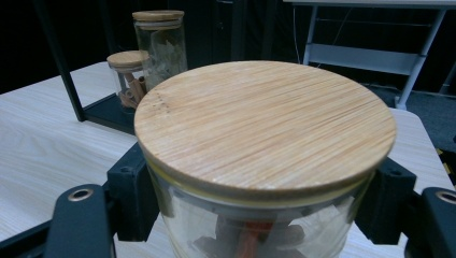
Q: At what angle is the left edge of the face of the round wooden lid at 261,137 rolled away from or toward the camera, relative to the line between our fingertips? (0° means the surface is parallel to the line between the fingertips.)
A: 0°
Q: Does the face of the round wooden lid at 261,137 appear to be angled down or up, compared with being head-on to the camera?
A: Up
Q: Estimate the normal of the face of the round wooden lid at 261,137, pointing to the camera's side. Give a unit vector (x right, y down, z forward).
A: (0.00, -0.81, -0.58)
